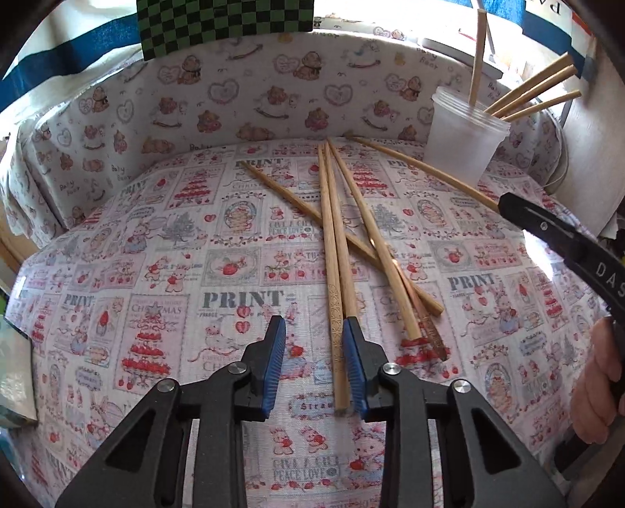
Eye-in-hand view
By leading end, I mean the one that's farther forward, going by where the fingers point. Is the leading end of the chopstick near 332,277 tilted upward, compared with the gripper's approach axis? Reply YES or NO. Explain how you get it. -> Ends: upper 319,144; lower 340,410
Axis, lower to upper (right, down, forward): [-0.02, -0.80, 0.60]
Fingers: [-0.02, -0.23, 0.97]
Result: YES
